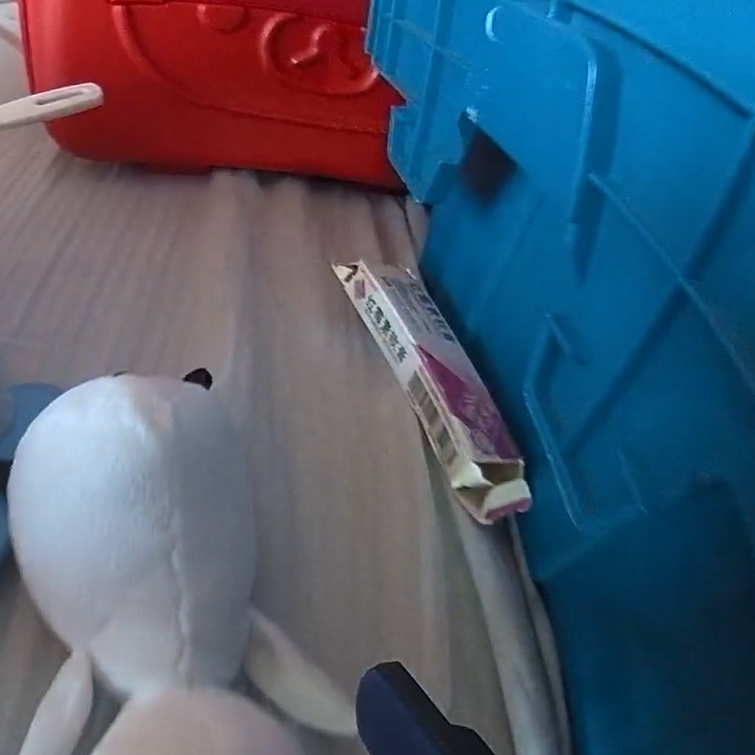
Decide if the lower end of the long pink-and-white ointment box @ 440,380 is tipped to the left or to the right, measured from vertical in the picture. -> right
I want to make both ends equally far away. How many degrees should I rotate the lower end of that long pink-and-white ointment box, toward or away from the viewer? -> turn it 32° away from the viewer
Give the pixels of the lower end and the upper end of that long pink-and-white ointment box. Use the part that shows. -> 508,520 and 358,248
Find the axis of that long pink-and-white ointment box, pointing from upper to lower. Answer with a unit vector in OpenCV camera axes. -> x=0.38, y=0.75, z=-0.54
